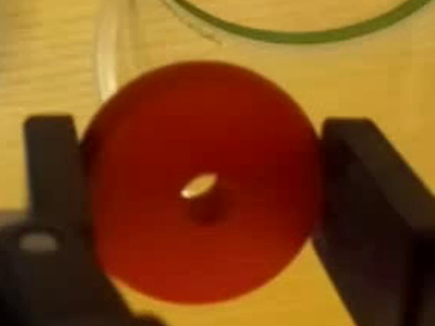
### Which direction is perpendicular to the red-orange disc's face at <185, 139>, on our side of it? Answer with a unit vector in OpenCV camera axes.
(0.26, 0.35, -0.90)

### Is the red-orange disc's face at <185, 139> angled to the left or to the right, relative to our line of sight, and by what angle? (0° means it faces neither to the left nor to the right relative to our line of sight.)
right by 14°

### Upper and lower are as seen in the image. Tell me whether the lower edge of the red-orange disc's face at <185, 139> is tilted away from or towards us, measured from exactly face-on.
away

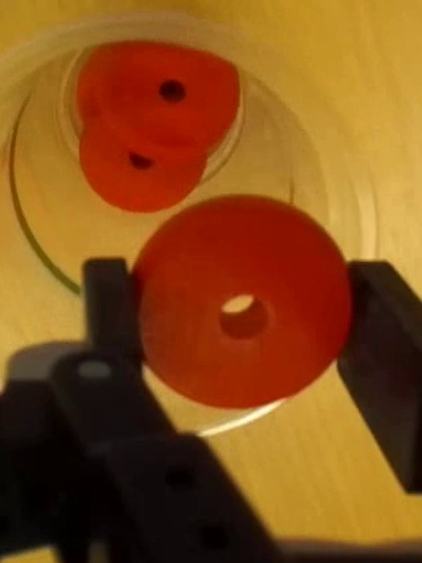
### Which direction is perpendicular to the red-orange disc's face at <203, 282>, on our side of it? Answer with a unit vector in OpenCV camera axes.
(0.11, 0.38, -0.92)

